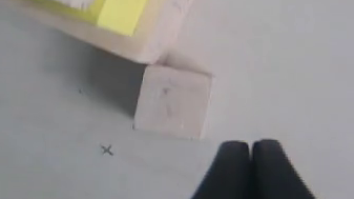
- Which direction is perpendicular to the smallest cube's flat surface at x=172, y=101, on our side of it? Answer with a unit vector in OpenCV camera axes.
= (-0.15, 0.01, -0.99)
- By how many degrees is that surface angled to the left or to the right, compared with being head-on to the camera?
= 9° to the left
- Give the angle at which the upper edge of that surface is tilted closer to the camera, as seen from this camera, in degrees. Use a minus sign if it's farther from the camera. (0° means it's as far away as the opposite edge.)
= 1
